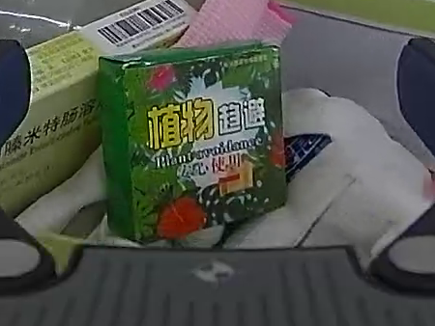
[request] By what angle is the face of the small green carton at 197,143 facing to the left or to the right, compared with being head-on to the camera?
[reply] 31 deg right
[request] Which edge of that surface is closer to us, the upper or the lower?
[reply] upper
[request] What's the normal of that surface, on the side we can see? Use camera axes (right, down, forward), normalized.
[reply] [0.52, 0.23, -0.82]
